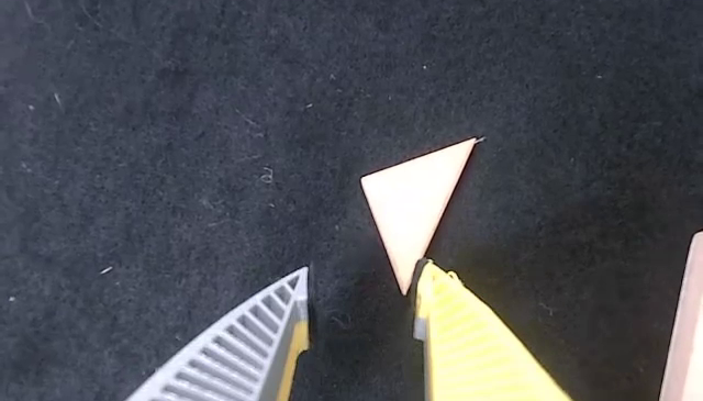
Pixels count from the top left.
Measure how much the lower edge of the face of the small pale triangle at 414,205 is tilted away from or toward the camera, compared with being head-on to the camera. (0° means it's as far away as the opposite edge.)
4 degrees toward the camera
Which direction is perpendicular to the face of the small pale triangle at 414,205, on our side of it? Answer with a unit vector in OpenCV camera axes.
(0.03, -0.08, -1.00)
